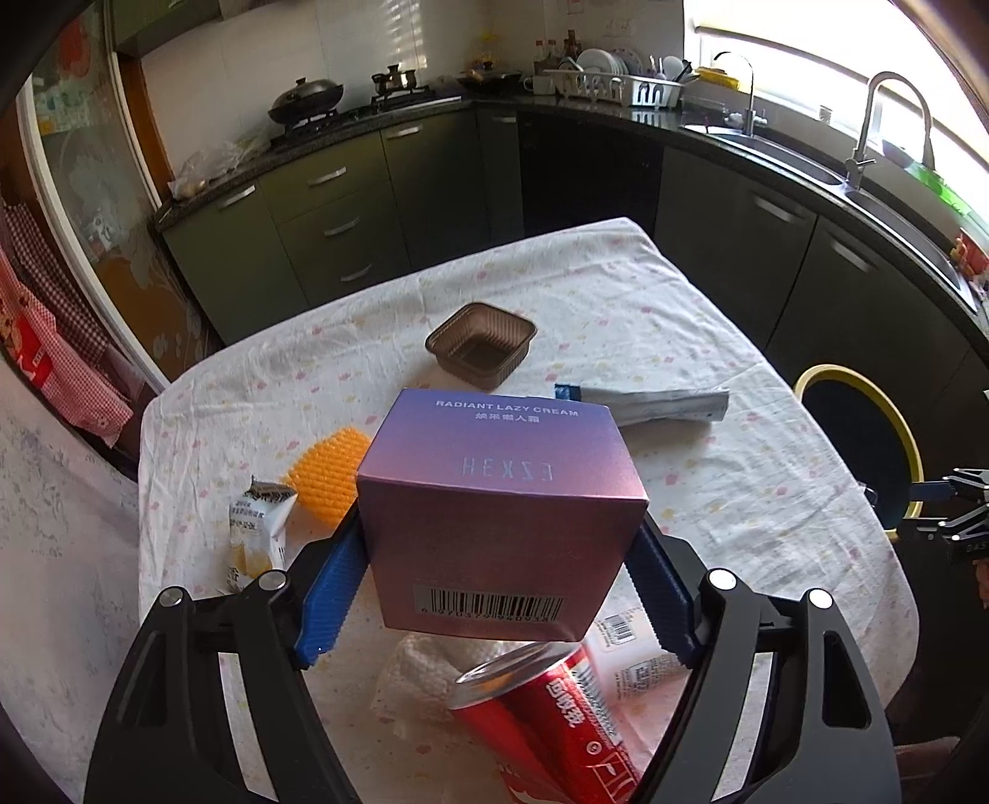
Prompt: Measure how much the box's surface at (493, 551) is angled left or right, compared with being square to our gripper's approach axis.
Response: left by 3°

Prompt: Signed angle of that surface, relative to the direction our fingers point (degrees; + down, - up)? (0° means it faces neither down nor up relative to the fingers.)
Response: 11

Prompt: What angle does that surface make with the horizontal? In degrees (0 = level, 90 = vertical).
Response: 64°

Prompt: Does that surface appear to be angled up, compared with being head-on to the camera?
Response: nope

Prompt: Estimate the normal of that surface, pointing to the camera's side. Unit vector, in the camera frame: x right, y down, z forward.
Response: (-0.03, 0.43, -0.90)

